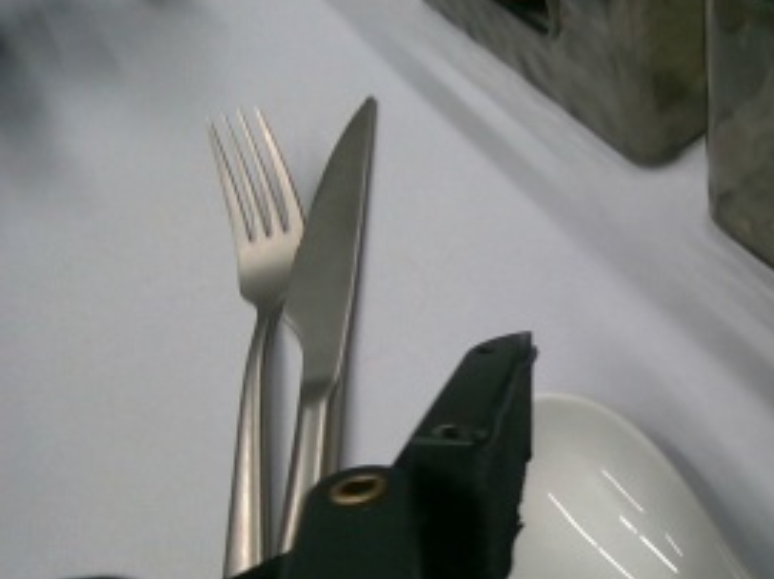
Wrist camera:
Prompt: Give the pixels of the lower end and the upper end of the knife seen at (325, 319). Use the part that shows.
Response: (300, 548) and (352, 93)

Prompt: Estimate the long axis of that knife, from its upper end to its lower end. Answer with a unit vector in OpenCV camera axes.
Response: [-0.05, 0.81, -0.58]

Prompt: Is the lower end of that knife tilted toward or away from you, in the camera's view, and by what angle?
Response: 37° toward.

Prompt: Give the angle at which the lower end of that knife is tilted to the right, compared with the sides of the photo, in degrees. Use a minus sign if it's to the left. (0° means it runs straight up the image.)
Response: -6

